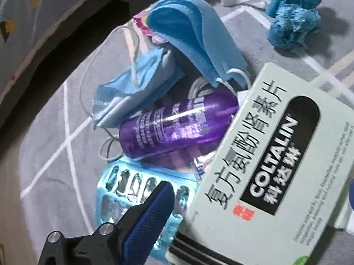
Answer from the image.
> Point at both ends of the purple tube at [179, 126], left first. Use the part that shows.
[120, 145] and [239, 108]
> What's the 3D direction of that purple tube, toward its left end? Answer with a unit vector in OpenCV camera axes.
[-0.88, 0.26, 0.39]
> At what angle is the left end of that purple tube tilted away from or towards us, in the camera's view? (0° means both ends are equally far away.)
24° away
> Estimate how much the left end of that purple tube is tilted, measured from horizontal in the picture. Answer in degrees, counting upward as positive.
-17
